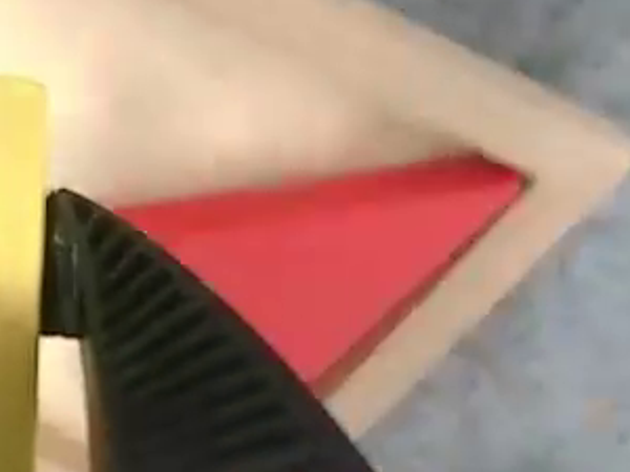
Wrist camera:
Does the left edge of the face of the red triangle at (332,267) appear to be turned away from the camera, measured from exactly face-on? no
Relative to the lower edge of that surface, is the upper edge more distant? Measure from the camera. no
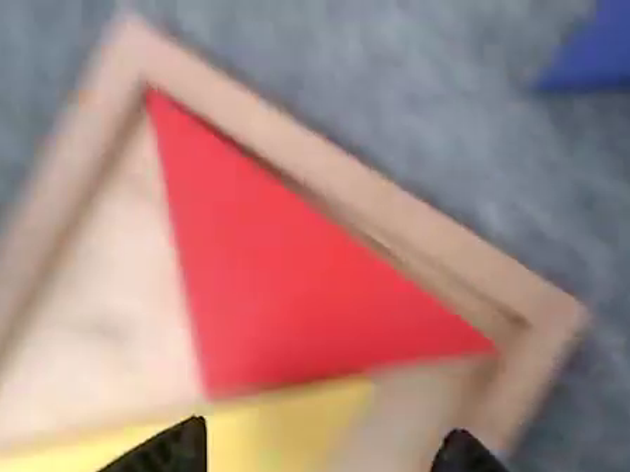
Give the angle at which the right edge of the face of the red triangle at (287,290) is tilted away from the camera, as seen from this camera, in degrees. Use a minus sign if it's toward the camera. 0
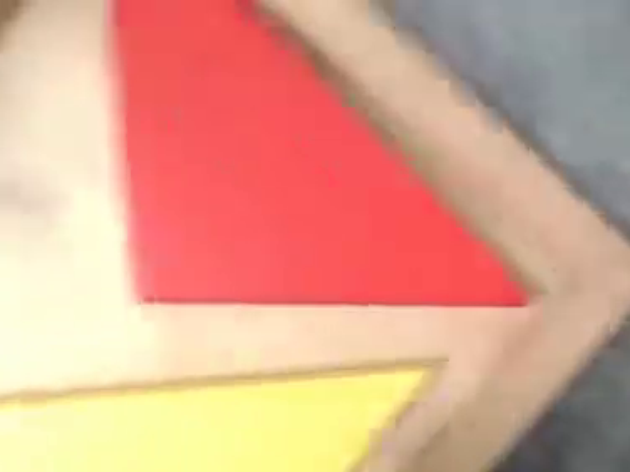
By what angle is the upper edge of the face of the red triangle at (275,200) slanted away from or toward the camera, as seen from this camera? away by 5 degrees
